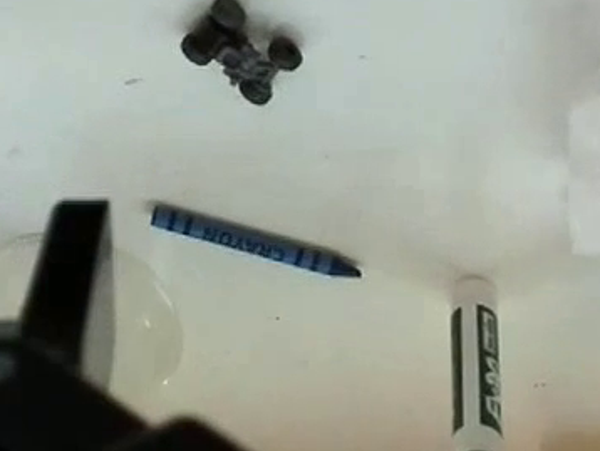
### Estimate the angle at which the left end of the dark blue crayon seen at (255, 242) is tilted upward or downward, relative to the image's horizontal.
16° up.

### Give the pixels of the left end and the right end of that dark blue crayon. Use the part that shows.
(151, 213) and (360, 272)

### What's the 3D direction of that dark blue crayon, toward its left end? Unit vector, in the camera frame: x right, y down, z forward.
x=-0.96, y=-0.27, z=-0.01

